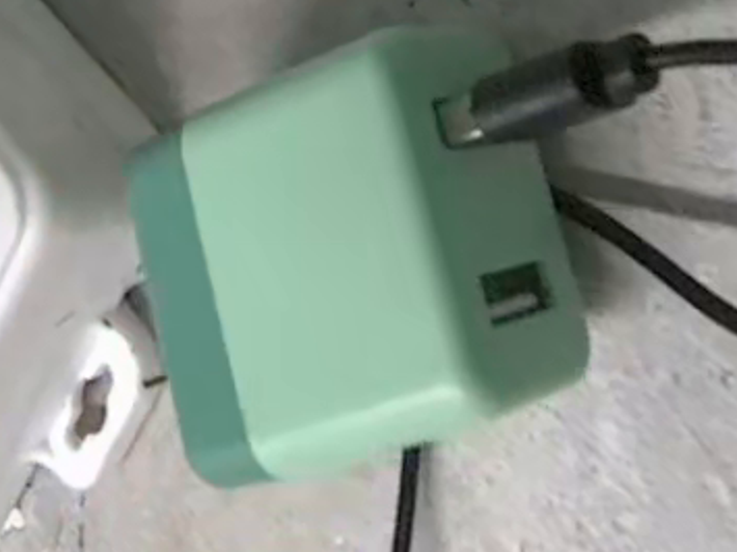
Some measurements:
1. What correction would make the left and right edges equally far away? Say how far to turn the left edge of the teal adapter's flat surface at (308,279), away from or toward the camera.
Turn it 38 degrees toward the camera
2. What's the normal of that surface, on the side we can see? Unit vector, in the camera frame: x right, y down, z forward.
x=-0.57, y=0.12, z=-0.81
